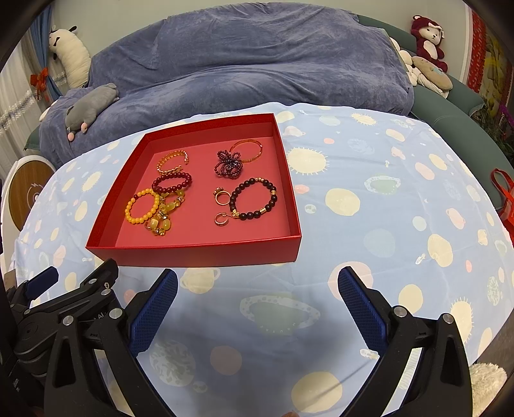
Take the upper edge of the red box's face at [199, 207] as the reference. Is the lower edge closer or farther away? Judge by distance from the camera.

closer

